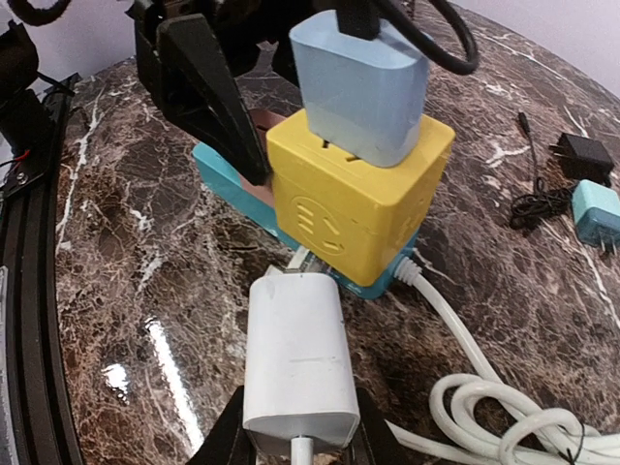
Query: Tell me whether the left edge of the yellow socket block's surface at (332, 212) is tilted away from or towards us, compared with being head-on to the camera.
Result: away from us
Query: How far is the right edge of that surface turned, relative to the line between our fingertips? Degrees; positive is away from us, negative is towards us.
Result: -41
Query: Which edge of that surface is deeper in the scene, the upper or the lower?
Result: the lower edge
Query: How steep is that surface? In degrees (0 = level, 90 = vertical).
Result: 85 degrees
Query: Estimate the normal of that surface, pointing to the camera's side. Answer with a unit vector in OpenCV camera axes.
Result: x=-0.64, y=0.60, z=-0.48
